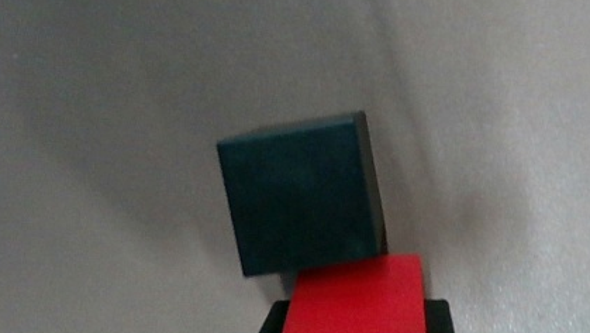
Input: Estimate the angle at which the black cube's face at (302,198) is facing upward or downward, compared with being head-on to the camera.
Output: Downward by 16 degrees.
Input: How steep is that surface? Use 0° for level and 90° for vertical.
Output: 3 degrees.
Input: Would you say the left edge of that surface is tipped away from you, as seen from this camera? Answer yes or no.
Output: Yes.
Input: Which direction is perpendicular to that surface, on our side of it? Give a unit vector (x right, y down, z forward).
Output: [-0.18, 0.21, -0.96]
